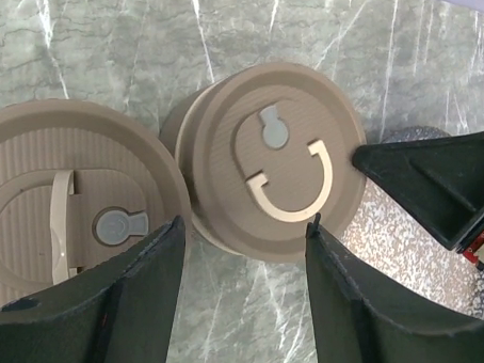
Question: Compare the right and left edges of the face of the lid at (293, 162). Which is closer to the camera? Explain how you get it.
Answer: Normal (right, down, forward): (0.40, 0.08, -0.91)
Result: left

